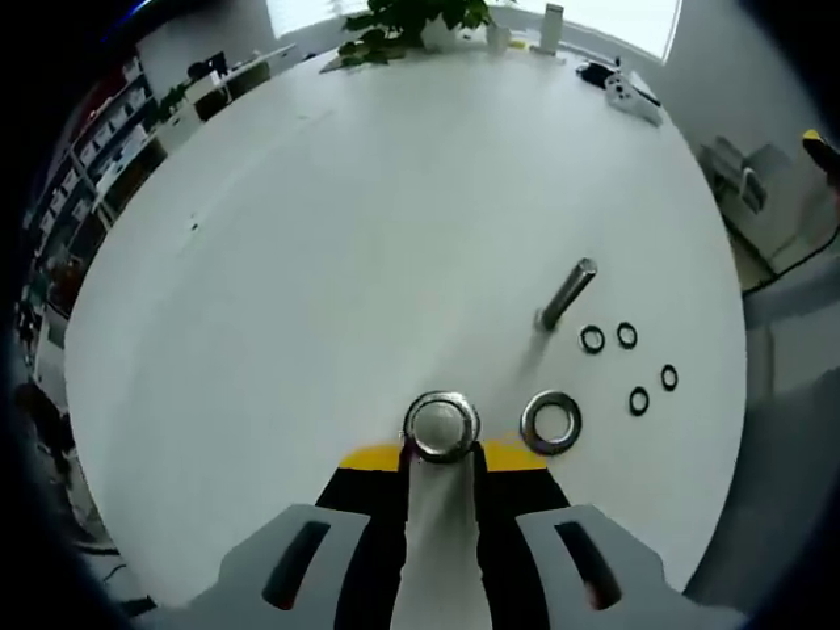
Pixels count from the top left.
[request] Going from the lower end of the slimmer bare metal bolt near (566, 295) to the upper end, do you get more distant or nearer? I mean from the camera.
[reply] nearer
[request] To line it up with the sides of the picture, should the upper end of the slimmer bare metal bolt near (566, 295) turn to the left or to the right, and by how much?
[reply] turn it left by 38°
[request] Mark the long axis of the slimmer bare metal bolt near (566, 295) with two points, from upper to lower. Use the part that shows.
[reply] (592, 260) and (539, 329)
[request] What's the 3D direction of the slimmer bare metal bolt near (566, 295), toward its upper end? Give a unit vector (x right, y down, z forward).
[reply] x=-0.08, y=-0.41, z=-0.91
